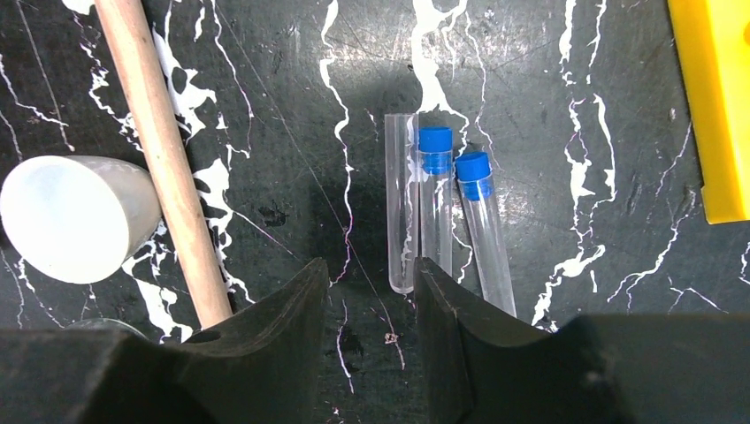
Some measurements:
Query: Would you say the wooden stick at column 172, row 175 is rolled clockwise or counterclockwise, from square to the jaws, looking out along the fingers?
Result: CCW
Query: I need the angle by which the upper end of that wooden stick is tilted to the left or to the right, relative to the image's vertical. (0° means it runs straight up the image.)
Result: left by 17°
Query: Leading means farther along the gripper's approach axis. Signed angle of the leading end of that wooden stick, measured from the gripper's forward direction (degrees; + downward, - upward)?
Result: -58
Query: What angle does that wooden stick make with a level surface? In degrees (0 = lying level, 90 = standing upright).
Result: 0°
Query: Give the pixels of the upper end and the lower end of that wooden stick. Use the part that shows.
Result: column 117, row 0 and column 218, row 323
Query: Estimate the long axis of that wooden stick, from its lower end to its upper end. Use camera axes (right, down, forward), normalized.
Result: x=-0.14, y=-0.94, z=-0.30
